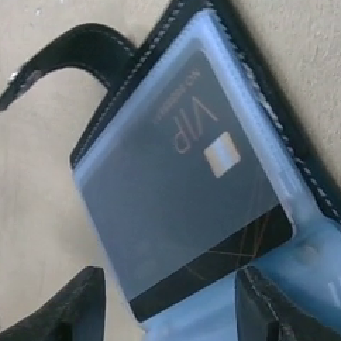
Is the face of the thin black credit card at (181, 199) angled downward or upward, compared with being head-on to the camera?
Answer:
downward
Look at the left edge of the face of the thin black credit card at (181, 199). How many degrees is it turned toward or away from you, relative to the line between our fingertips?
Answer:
away from me by 50 degrees
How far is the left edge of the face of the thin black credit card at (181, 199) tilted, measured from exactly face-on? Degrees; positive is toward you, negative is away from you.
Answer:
-51
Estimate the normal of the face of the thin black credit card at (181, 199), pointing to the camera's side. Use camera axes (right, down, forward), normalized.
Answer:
(-0.77, 0.15, -0.62)
